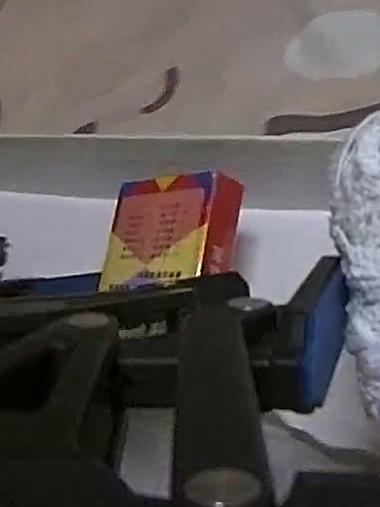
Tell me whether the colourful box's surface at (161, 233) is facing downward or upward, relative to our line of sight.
Up

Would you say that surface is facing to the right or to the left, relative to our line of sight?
Left

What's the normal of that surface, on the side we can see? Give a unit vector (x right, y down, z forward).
(-0.60, -0.36, -0.72)

